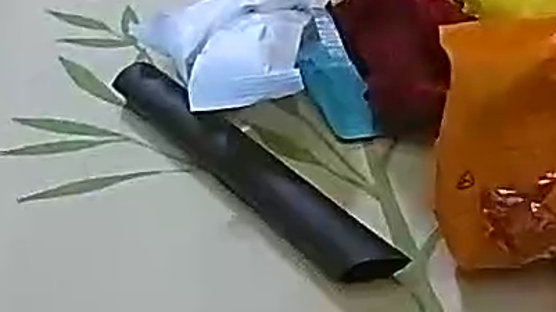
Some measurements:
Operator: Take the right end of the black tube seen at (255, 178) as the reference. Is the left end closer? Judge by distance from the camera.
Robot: no
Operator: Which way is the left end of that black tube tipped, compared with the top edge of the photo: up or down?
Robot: up
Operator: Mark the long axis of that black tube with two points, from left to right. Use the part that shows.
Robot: (117, 74) and (391, 284)
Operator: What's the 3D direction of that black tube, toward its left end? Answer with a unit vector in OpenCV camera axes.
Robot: x=-0.64, y=-0.46, z=0.62
